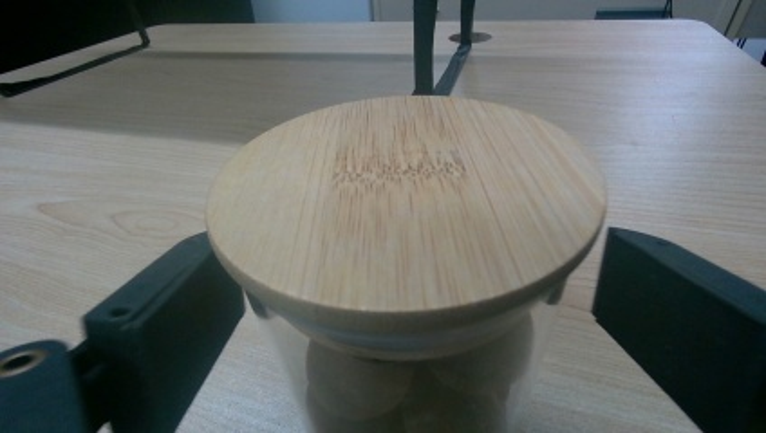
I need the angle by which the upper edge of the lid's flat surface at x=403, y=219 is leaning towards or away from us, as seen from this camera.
51 degrees away
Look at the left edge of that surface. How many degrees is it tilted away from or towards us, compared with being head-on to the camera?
1 degree away
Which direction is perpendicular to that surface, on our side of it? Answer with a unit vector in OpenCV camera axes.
x=-0.04, y=-0.78, z=-0.63
